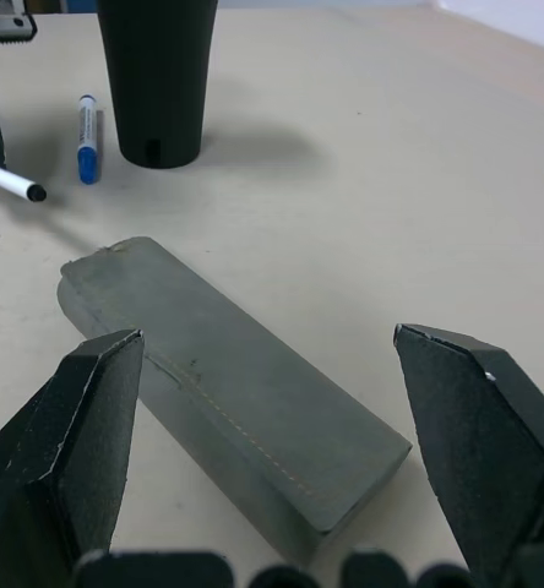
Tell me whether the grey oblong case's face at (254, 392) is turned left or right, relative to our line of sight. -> right
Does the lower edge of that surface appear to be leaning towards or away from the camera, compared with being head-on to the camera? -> towards
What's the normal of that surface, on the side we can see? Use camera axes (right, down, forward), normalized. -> x=0.18, y=-0.77, z=-0.61
